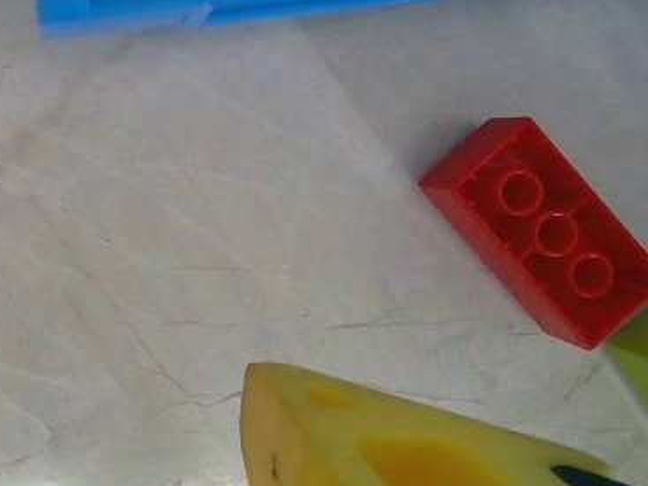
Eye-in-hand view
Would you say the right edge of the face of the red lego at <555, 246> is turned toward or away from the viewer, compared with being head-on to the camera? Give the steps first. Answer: Normal (right, down, forward): [0.34, 0.10, -0.93]
Result: away
